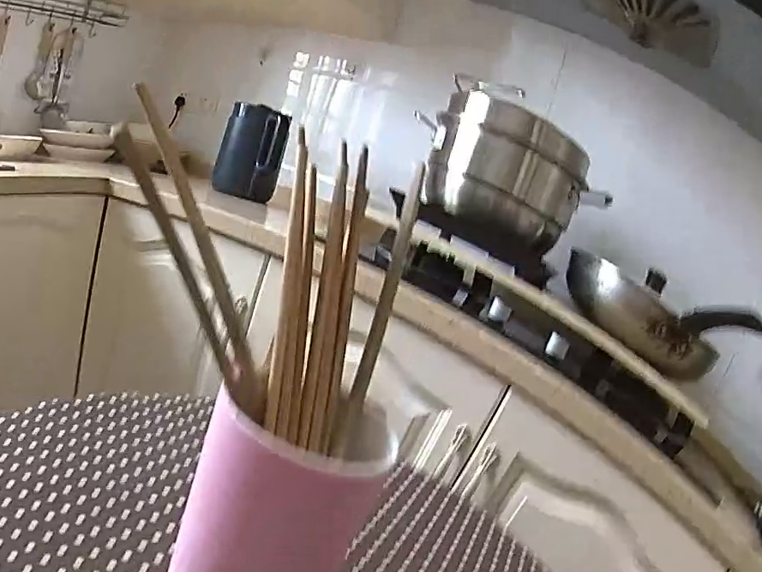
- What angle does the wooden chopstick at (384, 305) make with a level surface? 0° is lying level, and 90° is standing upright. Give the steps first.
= Ends: upper (421, 162); lower (339, 447)
Axis, lower to upper (right, down, forward): (0.28, -0.91, 0.31)
Up: (0.38, -0.91, -0.17)
Result: 62°
